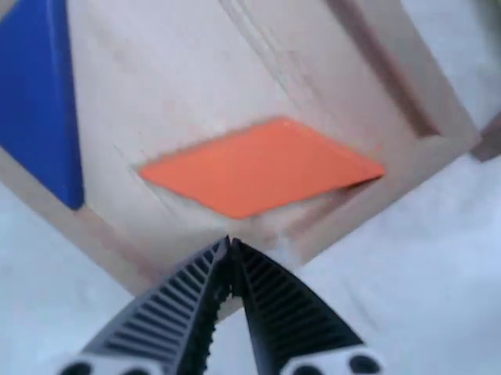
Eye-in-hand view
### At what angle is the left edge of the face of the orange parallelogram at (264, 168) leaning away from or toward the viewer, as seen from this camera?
0 deg

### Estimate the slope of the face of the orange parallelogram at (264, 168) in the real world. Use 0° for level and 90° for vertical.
0 deg

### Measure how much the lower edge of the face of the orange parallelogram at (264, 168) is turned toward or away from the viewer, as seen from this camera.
17 deg away

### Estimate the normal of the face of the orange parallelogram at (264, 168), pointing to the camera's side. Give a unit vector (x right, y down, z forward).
x=-0.03, y=0.35, z=-0.94

